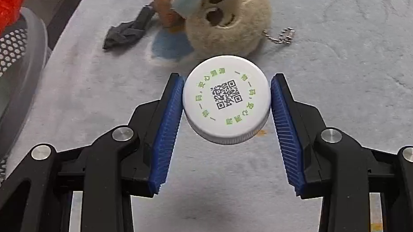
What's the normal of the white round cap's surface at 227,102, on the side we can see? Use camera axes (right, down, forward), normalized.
(-0.10, -0.30, -0.95)

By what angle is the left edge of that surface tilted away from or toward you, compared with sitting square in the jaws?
2 degrees away from me

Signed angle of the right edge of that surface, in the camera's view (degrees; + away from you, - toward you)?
-2

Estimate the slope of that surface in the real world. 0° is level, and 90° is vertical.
10 degrees

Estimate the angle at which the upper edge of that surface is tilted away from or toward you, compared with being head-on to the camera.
20 degrees away from me

